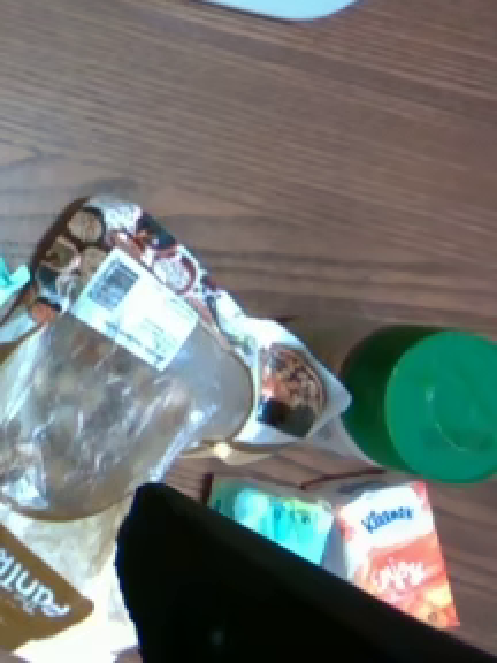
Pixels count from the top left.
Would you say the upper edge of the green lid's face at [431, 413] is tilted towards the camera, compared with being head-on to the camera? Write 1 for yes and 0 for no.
1
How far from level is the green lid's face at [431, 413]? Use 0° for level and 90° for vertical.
2 deg
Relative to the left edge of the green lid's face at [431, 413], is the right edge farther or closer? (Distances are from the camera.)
farther
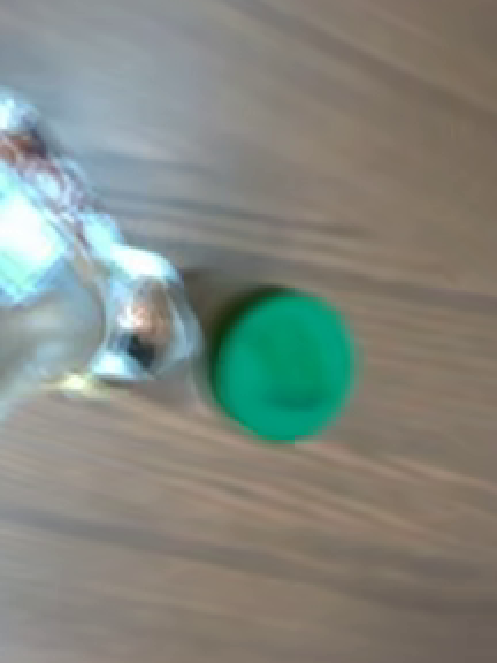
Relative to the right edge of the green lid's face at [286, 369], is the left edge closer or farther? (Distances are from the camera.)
closer
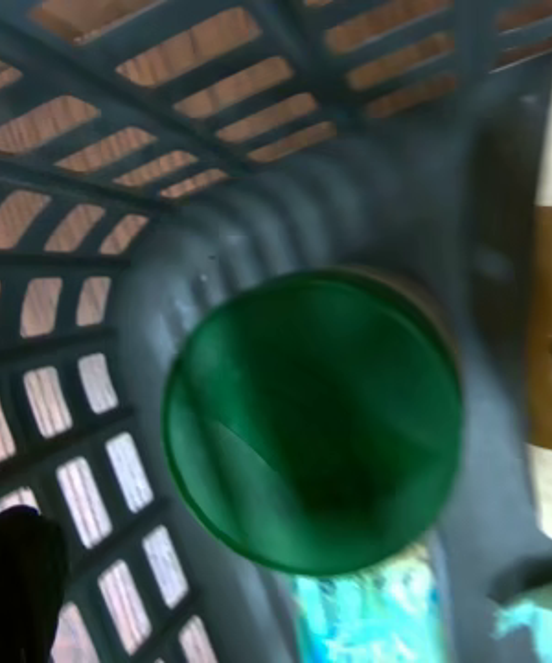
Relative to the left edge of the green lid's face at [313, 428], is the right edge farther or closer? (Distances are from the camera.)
closer
